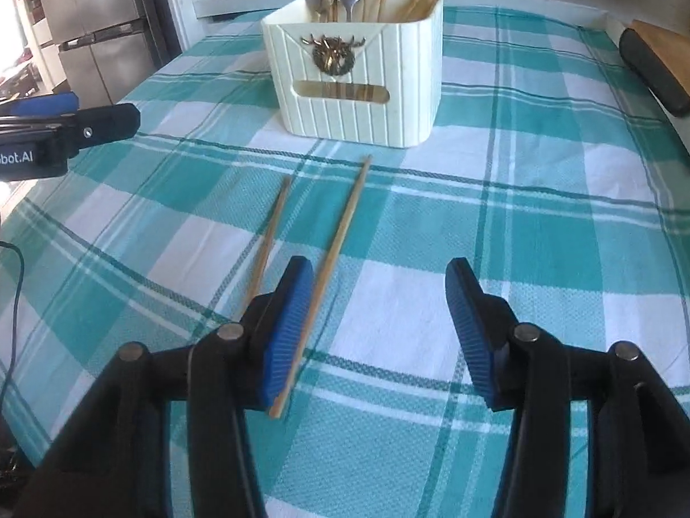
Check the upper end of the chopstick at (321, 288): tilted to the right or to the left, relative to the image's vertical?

Right

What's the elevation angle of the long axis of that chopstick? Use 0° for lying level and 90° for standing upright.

1°

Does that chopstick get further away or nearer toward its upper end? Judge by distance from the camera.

Further away

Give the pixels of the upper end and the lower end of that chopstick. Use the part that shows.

(368, 155) and (276, 419)

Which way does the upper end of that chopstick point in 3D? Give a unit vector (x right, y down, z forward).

[0.27, -0.82, 0.50]

